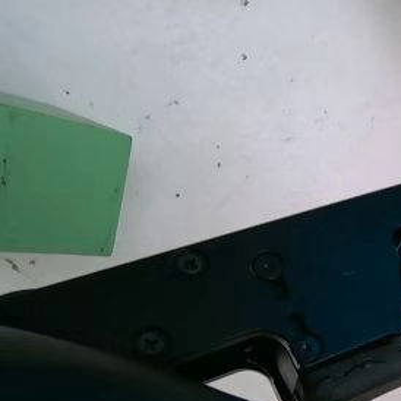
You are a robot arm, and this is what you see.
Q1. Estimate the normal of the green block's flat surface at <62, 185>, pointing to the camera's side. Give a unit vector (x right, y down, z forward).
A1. [0.63, 0.28, -0.73]

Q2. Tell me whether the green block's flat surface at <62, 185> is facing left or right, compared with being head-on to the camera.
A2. Right.

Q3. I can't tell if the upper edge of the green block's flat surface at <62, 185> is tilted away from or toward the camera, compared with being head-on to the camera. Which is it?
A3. Toward.

